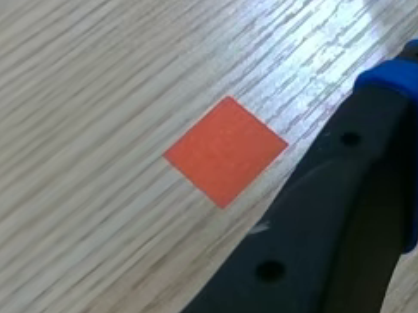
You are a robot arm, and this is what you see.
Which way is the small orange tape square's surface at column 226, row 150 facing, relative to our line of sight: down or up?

Up.

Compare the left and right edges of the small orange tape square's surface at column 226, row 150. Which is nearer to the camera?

Right.

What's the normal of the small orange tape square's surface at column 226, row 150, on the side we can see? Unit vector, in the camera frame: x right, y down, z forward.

x=-0.26, y=-0.34, z=-0.90

